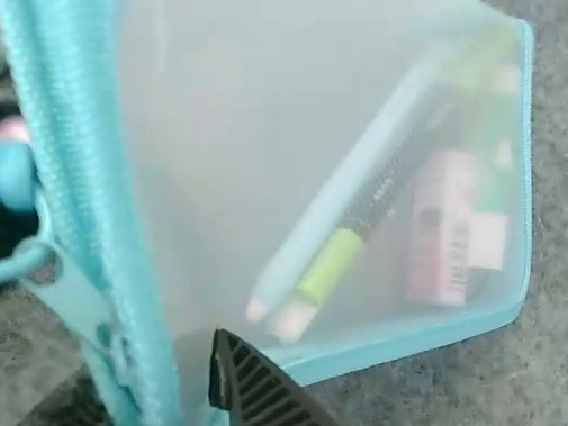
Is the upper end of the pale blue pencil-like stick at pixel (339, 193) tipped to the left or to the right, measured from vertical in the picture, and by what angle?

36 degrees right

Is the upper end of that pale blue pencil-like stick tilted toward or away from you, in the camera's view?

away

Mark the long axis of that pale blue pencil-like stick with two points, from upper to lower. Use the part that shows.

(446, 44) and (248, 318)

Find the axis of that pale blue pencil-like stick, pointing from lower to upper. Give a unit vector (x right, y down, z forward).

[0.56, -0.77, 0.29]

